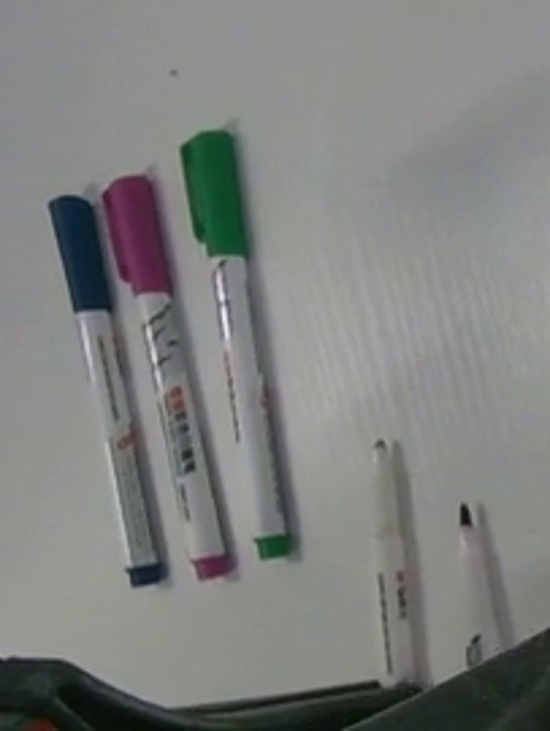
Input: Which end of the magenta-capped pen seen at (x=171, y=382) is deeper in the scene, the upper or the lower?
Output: upper
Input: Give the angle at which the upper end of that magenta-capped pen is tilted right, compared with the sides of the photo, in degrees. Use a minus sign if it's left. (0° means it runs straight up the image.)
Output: -13
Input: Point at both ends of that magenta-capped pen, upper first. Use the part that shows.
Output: (x=124, y=177) and (x=215, y=577)
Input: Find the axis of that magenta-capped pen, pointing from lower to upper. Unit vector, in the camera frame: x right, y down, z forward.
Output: (-0.18, -0.96, 0.21)
